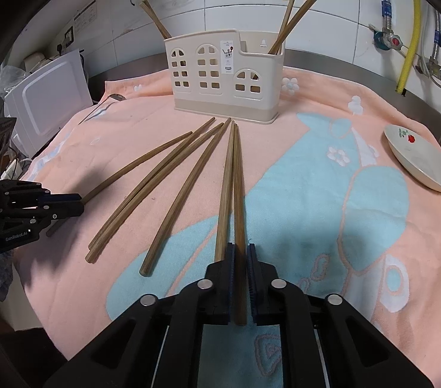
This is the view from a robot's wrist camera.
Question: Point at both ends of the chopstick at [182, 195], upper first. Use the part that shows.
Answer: [229, 119] and [143, 276]

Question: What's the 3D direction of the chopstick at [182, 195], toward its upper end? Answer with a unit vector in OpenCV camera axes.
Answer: [0.30, -0.73, 0.61]

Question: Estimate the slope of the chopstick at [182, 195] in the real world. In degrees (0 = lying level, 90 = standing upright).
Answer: 0 deg

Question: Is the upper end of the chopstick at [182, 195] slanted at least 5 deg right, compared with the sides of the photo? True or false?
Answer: true

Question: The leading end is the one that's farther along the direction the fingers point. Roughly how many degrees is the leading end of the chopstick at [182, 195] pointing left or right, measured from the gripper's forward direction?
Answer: 17 deg right

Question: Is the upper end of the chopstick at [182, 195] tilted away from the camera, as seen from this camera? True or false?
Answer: true

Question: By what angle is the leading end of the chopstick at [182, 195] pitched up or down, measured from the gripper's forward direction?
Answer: 37 deg up

